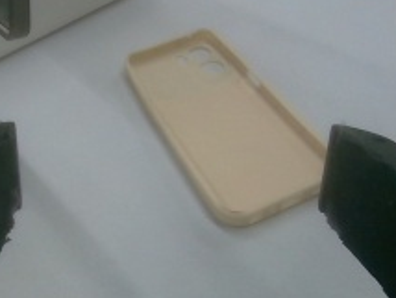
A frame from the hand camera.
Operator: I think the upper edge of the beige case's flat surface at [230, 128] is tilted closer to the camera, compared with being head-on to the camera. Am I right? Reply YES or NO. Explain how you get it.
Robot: Normal (right, down, forward): x=-0.02, y=-0.64, z=-0.77
Result: NO
